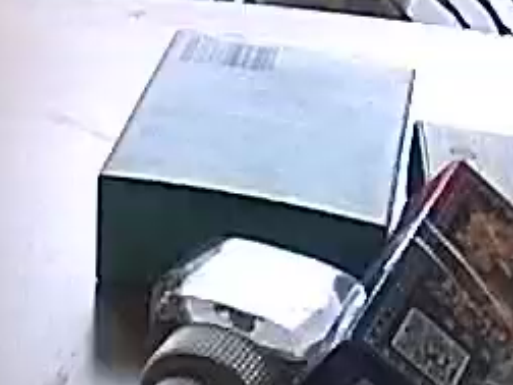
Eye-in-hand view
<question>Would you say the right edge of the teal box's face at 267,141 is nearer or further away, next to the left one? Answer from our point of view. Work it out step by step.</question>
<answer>Normal (right, down, forward): (0.10, -0.87, -0.48)
Result: further away</answer>
